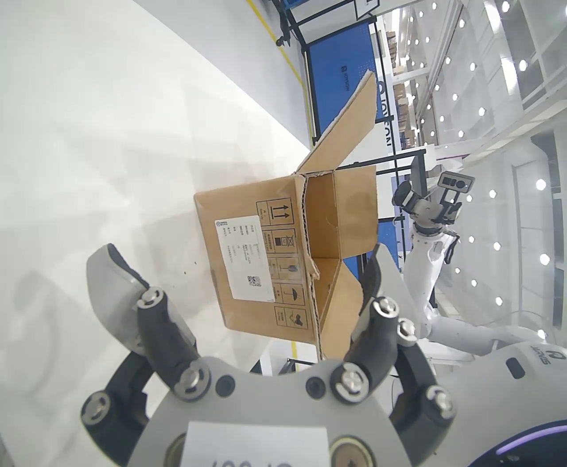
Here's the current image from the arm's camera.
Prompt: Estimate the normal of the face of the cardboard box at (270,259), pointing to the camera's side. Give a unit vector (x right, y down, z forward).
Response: [-0.38, 0.25, -0.89]

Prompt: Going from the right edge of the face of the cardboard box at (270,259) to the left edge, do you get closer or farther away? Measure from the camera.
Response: Farther away

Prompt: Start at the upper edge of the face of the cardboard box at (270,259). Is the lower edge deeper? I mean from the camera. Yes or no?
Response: Yes

